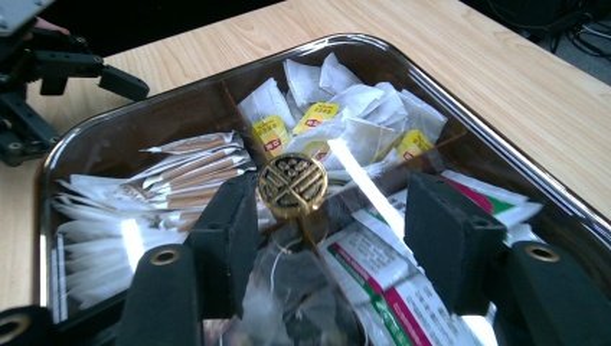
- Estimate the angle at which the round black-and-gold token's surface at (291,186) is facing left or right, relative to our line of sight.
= 9 degrees left
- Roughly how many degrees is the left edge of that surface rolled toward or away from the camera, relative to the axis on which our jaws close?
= 6 degrees away from the camera
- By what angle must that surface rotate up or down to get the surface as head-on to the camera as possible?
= turn it 32 degrees down
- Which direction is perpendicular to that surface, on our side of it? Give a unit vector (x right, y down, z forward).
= (-0.10, -0.56, -0.82)
